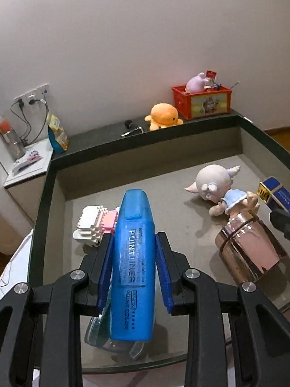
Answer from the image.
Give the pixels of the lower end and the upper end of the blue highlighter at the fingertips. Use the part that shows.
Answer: [134, 341] and [133, 189]
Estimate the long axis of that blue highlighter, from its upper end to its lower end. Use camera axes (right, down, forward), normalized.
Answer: (0.04, 0.80, -0.60)
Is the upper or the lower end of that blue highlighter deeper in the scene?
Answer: The upper end.
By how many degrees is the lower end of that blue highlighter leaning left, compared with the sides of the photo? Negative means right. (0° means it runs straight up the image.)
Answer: 0
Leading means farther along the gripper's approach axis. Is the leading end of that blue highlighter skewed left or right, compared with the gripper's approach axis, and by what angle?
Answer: 0 degrees.
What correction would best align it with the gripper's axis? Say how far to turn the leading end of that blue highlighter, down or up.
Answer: Turn it 36 degrees down.
